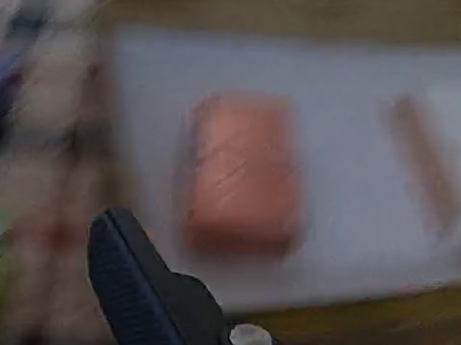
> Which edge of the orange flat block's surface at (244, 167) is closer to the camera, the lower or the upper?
The lower edge.
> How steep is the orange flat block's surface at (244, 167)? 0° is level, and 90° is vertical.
1 degree.
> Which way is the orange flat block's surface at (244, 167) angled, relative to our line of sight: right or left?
Right.
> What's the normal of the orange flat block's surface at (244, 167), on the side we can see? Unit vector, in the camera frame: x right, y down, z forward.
[0.22, -0.73, -0.65]
